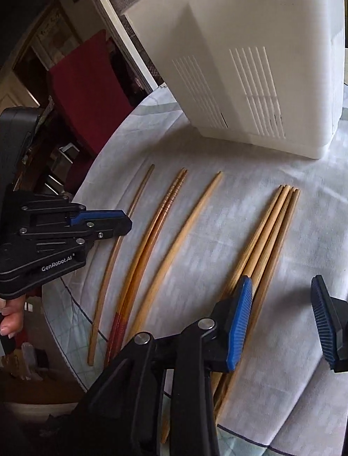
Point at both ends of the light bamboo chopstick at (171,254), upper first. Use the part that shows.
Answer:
(222,172) and (131,341)
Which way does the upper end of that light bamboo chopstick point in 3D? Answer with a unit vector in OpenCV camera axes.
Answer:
(0.52, -0.85, 0.03)
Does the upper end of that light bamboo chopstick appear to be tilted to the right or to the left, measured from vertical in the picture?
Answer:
To the right.
